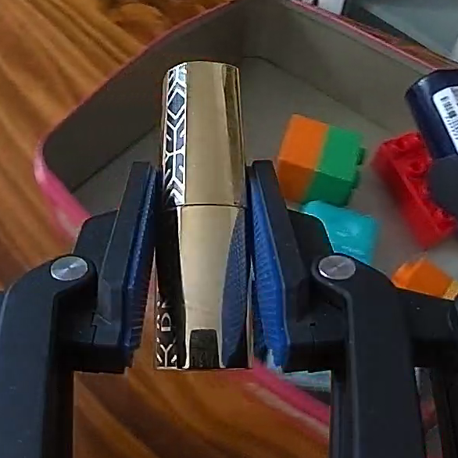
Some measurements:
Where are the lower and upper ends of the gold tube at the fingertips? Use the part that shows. column 203, row 369 and column 201, row 61
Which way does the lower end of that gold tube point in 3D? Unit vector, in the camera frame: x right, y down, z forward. x=0.03, y=0.96, z=-0.27
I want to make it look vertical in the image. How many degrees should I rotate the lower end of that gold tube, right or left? 0 degrees
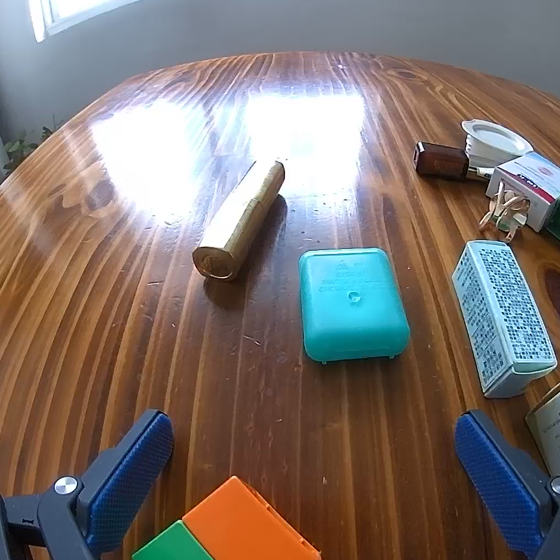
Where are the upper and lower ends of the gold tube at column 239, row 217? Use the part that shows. column 274, row 158 and column 206, row 276
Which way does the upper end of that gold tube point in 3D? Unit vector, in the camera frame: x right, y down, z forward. x=0.27, y=-0.74, z=0.61
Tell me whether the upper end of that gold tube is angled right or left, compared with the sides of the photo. right
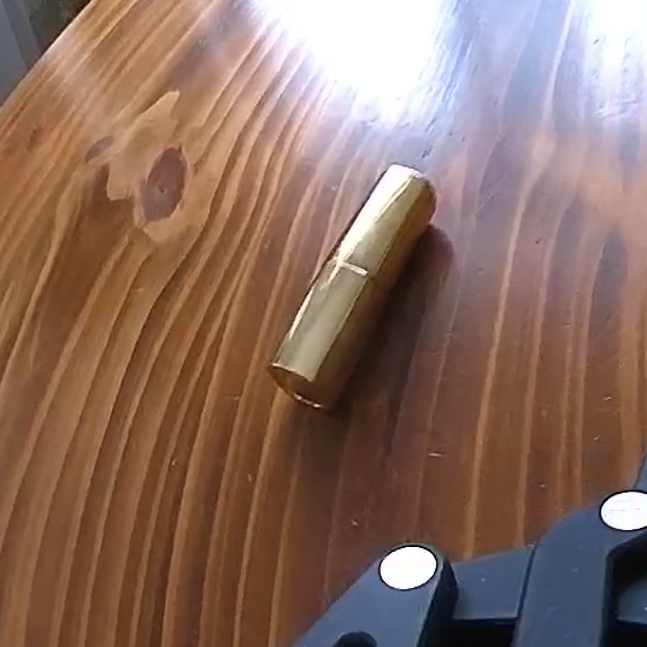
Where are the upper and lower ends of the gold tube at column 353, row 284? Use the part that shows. column 419, row 173 and column 294, row 398
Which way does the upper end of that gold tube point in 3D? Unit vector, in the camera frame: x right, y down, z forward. x=0.48, y=-0.79, z=0.38
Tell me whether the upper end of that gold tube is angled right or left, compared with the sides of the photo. right
